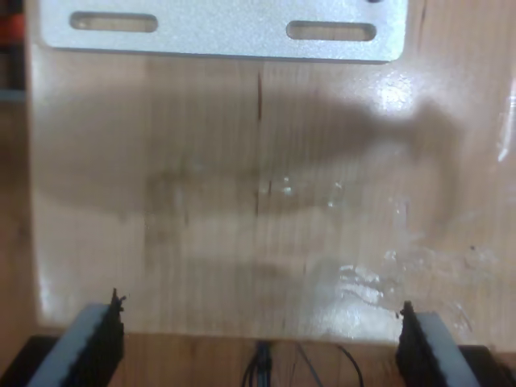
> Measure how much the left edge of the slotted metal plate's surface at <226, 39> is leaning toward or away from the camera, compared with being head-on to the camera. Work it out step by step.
Normal (right, down, forward): (-0.03, 0.26, -0.97)
Result: 5 degrees away
